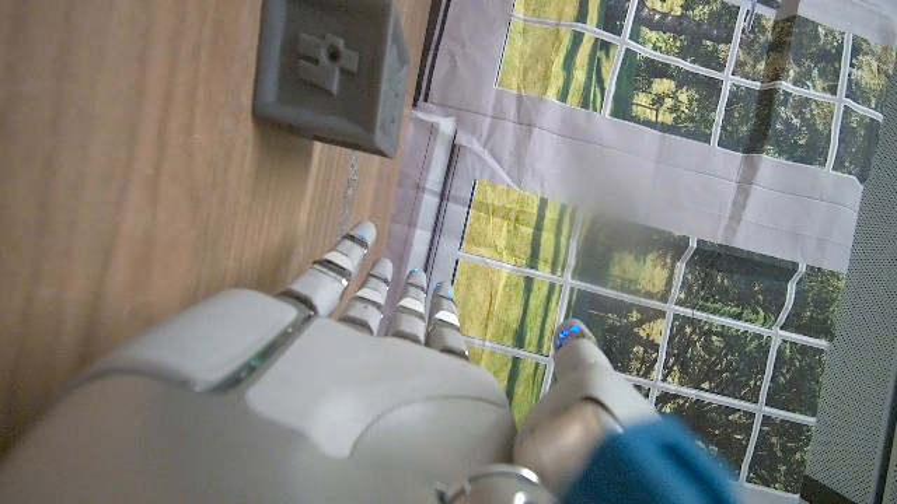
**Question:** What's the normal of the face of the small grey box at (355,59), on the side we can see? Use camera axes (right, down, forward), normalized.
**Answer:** x=-0.02, y=0.12, z=-0.99

